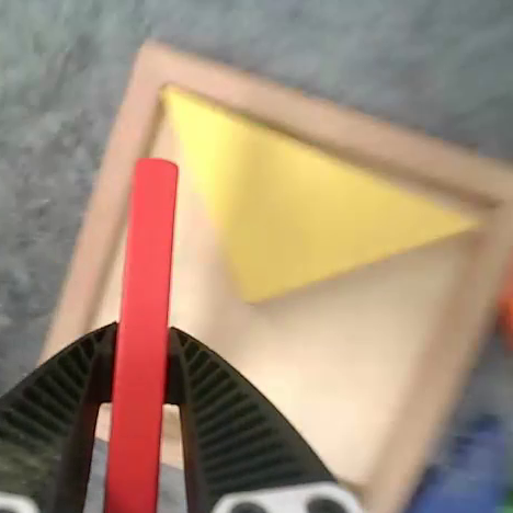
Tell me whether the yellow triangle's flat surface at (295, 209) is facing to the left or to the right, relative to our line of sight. Right.
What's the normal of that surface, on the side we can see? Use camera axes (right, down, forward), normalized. [0.09, 0.14, -0.99]
